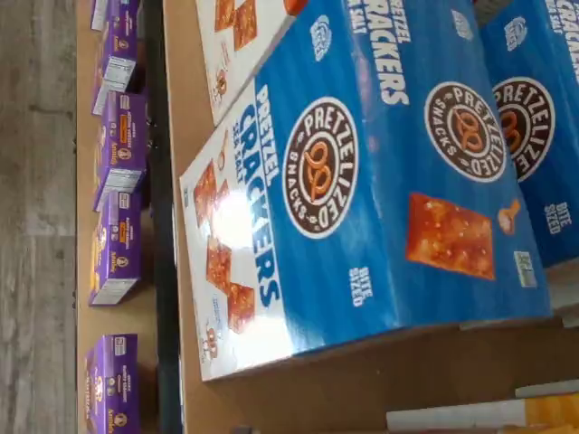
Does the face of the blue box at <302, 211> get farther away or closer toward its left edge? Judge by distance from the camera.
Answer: Farther away.
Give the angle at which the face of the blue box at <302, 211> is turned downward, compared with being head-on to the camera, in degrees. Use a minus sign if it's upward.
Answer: -5
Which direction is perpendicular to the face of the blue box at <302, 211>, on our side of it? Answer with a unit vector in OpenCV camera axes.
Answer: x=-0.88, y=-0.04, z=-0.48
